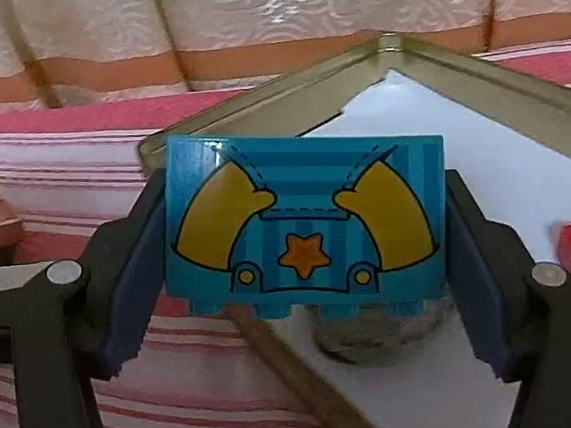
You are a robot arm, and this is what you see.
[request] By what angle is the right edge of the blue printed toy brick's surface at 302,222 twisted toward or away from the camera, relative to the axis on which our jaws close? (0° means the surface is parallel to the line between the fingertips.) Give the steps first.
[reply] Normal (right, down, forward): [-0.01, 0.02, -1.00]
Line between the fingertips: [1.00, 0.01, -0.03]
Result: 1° away from the camera
